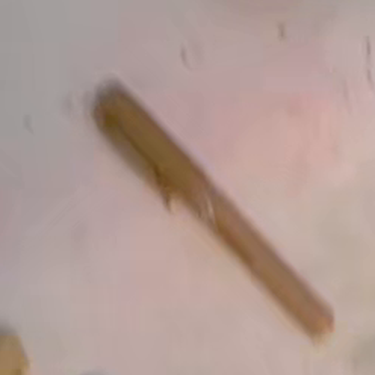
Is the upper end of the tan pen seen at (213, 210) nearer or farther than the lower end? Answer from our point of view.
Farther
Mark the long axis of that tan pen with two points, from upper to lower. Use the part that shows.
(97, 93) and (331, 330)
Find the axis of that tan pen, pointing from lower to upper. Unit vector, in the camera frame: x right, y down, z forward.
[-0.71, -0.66, 0.25]
